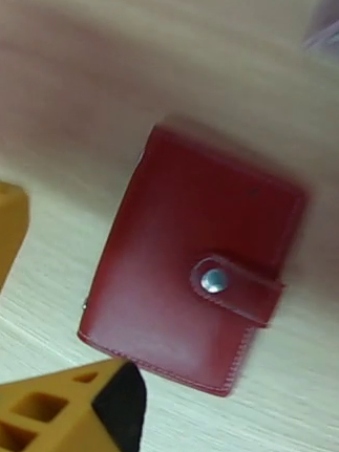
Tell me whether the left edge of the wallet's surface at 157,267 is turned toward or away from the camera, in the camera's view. Away from the camera
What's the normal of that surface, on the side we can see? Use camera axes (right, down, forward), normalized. [-0.18, 0.01, -0.98]
